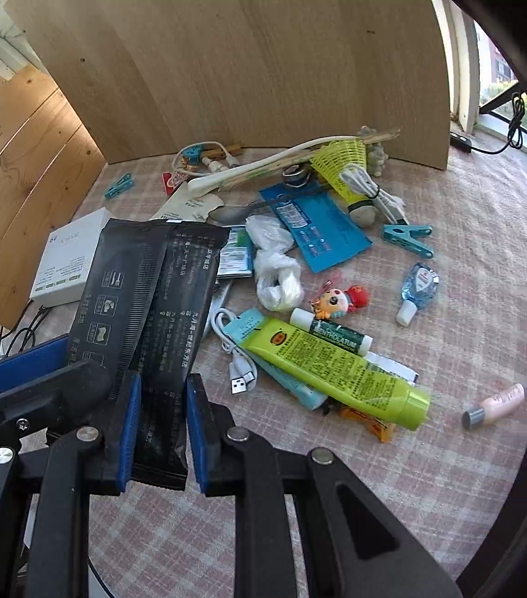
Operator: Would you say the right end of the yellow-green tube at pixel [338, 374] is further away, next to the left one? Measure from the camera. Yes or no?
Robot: No.
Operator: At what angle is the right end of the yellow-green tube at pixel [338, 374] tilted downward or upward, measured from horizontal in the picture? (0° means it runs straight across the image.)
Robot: 31° down.
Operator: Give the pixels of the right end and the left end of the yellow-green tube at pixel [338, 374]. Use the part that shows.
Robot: [420, 425] and [251, 324]
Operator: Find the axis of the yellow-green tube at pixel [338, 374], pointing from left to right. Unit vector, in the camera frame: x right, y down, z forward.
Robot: x=0.80, y=0.37, z=-0.47
